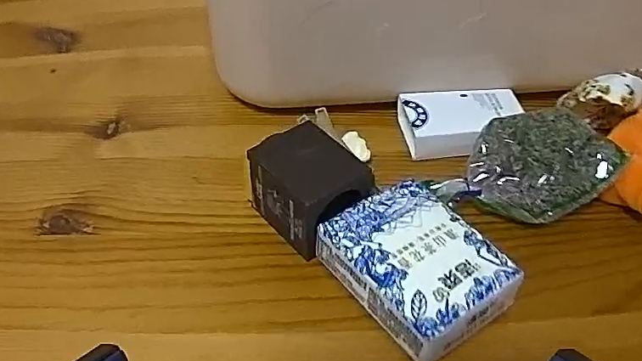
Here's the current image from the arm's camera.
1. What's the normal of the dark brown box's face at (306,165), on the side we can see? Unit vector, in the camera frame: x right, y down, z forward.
x=-0.02, y=-0.71, z=-0.70
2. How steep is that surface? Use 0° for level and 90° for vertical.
2°
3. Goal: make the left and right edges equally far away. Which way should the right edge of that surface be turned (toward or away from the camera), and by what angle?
turn it 3° away from the camera
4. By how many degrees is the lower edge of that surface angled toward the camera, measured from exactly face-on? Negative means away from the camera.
47
